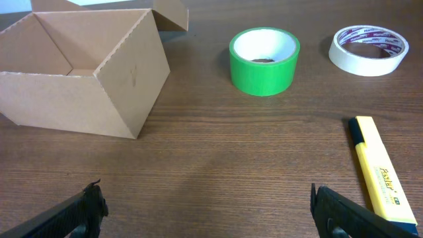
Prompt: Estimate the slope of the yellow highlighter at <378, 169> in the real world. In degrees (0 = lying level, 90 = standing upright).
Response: 0 deg.

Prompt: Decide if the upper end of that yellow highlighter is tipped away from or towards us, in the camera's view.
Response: Away.

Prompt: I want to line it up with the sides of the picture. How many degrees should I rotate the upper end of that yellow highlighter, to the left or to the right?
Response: Turn it right by 20 deg.

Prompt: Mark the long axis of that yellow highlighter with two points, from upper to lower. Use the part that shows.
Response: <358, 116> and <402, 234>

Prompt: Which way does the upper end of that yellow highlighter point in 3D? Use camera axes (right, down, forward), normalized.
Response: [0.14, -0.78, 0.61]

